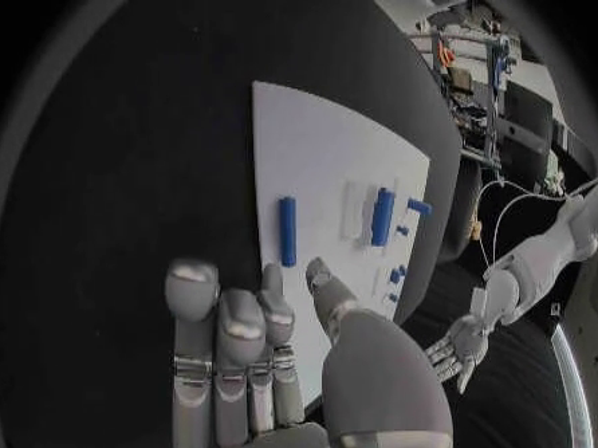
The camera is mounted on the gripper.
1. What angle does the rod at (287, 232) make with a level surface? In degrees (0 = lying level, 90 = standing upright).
1°
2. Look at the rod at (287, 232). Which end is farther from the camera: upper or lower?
Lower
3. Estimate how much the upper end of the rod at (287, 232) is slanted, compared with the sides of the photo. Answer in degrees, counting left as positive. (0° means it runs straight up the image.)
1
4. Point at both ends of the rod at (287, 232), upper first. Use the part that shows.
(287, 196) and (287, 267)
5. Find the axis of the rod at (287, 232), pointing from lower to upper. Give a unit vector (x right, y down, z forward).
(0.01, -0.97, -0.24)
